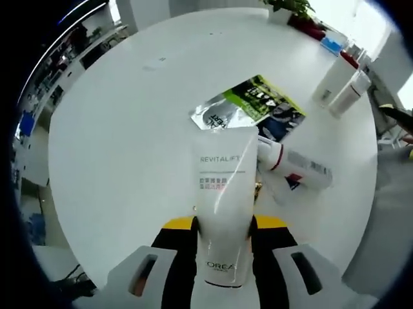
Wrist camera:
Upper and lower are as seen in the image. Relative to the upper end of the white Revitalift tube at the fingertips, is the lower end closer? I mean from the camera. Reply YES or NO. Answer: NO
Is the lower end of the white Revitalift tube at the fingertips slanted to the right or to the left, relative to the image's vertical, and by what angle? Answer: left by 2 deg
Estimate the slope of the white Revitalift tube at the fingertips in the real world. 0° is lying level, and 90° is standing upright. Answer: 28 deg
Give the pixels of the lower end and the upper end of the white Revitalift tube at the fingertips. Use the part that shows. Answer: (220, 286) and (227, 125)
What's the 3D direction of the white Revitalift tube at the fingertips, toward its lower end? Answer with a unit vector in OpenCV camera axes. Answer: (0.00, 0.99, 0.14)
